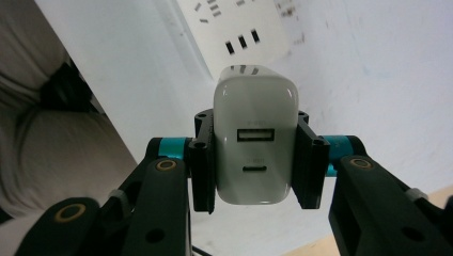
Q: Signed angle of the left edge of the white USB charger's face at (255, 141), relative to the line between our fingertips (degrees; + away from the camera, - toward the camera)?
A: 0
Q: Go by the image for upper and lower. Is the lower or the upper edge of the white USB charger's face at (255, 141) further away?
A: lower
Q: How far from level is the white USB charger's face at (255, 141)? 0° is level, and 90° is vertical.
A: 4 degrees
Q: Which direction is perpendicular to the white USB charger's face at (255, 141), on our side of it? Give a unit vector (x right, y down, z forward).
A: [0.01, 0.31, -0.95]
